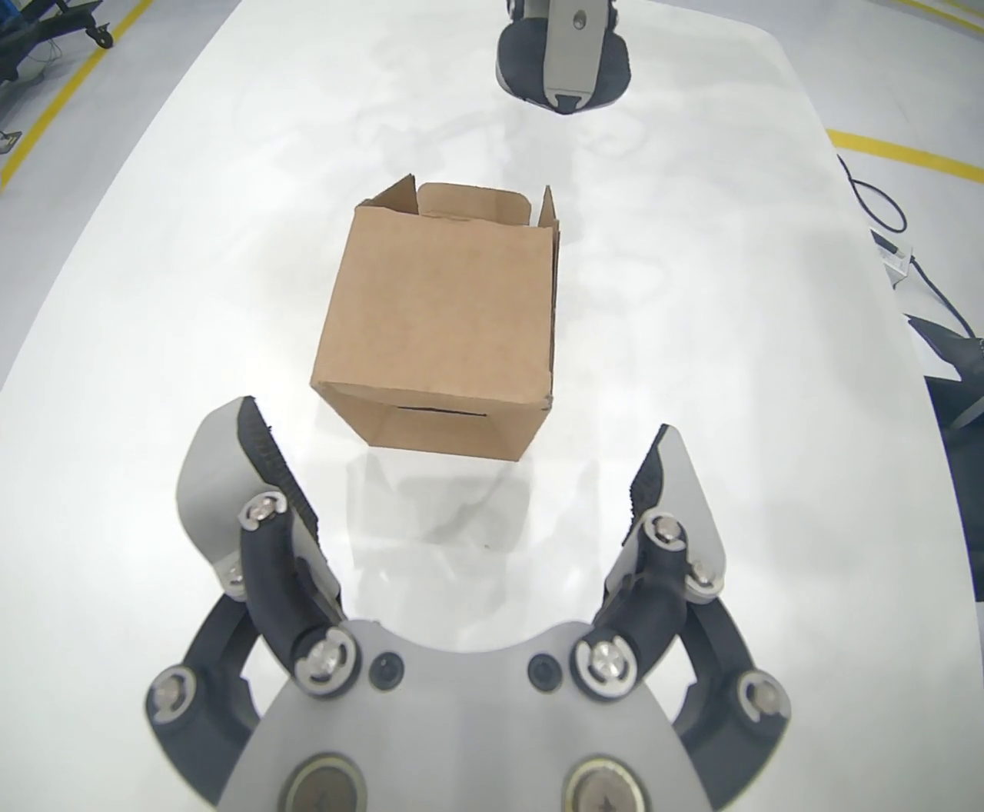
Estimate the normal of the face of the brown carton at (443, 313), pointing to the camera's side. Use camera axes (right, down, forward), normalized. (0.10, -0.35, -0.93)
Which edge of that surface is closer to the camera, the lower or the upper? lower
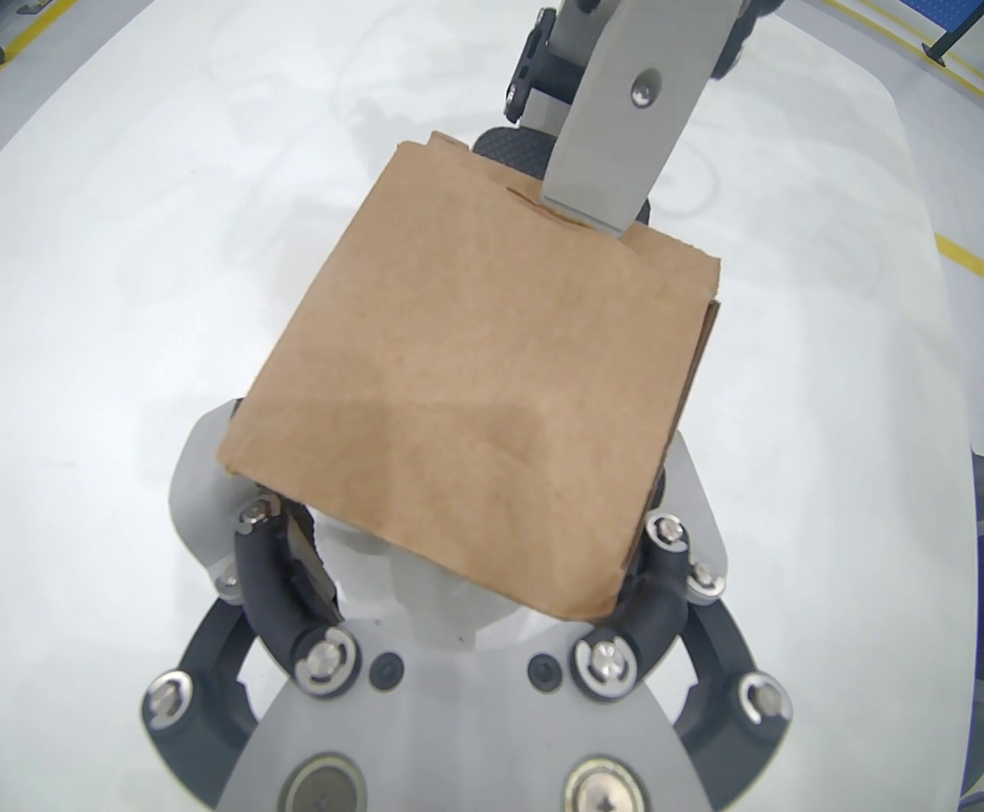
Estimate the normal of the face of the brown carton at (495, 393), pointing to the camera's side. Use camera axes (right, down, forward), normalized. (0.16, -0.22, -0.96)
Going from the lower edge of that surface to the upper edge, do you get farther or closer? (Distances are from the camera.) farther
